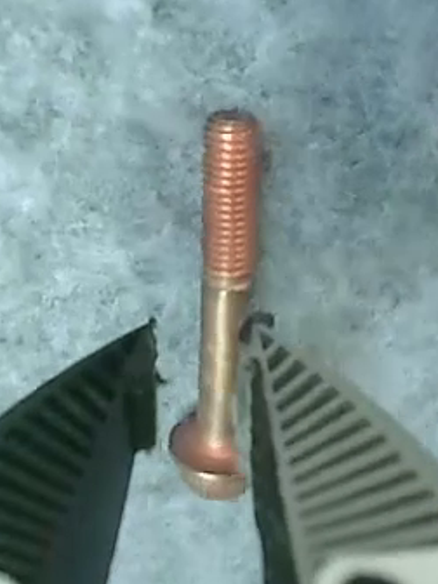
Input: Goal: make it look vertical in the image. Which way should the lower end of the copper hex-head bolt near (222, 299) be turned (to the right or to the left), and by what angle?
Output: Turn it 6 degrees right
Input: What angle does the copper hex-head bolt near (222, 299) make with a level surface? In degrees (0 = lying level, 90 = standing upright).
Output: 5 degrees
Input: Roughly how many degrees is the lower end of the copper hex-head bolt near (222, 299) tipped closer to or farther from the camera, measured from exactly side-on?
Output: 30 degrees farther
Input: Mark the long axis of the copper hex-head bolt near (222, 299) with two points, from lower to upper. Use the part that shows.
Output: (202, 497) and (242, 110)
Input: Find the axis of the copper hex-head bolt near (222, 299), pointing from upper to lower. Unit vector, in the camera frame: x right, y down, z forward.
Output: [-0.09, 0.88, 0.47]
